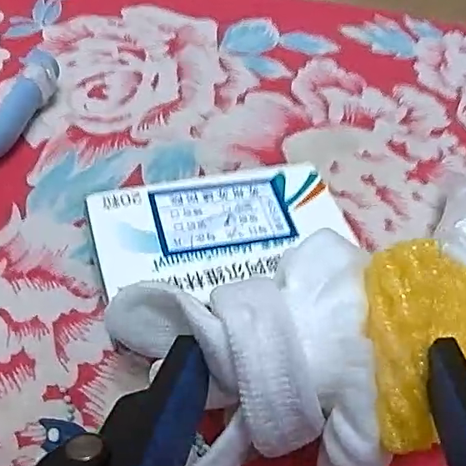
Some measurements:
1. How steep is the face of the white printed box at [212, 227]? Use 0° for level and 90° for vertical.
3°
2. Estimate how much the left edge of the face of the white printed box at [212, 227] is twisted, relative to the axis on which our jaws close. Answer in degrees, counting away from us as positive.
-19
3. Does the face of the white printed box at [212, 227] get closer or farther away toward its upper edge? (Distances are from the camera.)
farther away
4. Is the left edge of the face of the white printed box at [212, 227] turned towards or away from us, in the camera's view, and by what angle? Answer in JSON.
{"direction": "towards", "degrees": 12}
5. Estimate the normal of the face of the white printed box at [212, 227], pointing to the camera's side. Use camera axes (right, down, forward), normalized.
x=0.19, y=-0.57, z=-0.80
